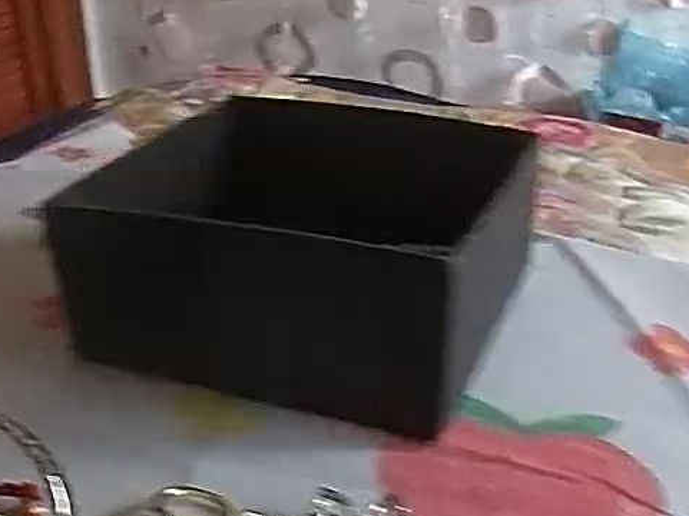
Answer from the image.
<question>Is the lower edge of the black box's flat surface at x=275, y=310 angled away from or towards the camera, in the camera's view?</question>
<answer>Away</answer>
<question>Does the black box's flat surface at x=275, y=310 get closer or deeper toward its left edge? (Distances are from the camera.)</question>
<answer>Deeper</answer>
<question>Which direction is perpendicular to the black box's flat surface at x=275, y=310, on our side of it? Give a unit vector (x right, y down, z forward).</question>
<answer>[-0.36, 0.40, -0.84]</answer>
